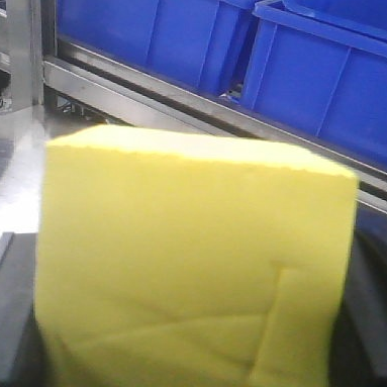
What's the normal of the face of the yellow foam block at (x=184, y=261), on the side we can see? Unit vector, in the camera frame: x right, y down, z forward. [-0.02, 0.27, -0.96]
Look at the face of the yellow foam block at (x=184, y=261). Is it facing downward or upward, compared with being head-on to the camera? Down
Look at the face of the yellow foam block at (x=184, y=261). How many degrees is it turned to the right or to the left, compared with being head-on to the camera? Left by 2 deg
